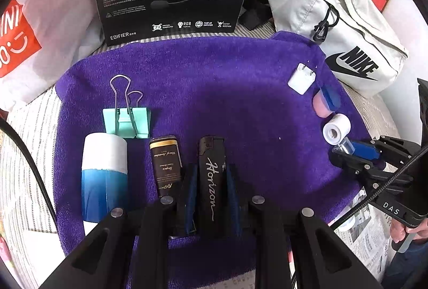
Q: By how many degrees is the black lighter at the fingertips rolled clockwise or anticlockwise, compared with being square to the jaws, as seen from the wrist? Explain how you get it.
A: Ends: upper (211, 136); lower (211, 236)
Axis, lower to upper (right, down, forward): [0.00, -0.93, 0.36]
Fingers: [-0.03, -0.37, 0.93]
Result: 0 deg
